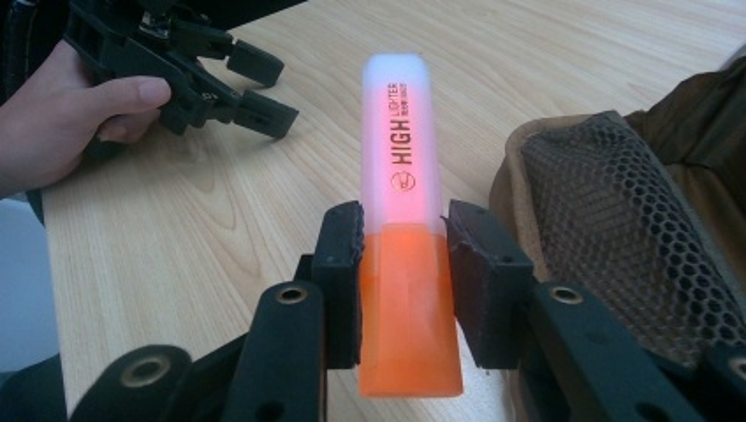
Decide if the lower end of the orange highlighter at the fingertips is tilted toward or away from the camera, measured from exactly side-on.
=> Toward
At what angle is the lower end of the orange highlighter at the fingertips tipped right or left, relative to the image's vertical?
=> 3° right
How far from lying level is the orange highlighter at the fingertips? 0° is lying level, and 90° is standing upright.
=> 10°
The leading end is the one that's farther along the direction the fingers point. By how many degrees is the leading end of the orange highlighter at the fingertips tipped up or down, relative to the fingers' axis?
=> 42° up
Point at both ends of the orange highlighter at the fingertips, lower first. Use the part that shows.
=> 410,396 and 395,53
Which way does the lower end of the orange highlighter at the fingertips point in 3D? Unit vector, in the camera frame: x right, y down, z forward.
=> [0.00, 0.87, -0.50]
